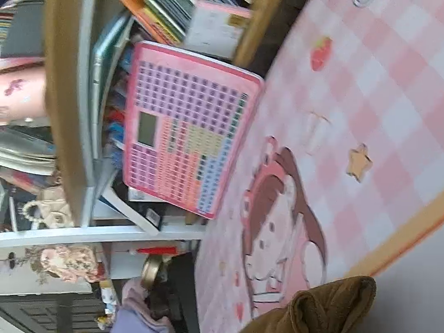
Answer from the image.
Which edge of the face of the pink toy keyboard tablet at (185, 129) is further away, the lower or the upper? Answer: Lower
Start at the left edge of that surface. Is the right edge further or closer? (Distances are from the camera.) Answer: Closer
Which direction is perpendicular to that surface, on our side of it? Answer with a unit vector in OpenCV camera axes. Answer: [-0.35, 0.57, -0.75]
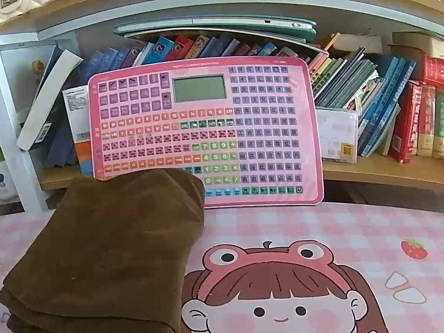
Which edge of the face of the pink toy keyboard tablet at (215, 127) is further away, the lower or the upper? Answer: Upper
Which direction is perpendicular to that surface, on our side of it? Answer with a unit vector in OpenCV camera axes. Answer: [0.02, -0.11, -0.99]
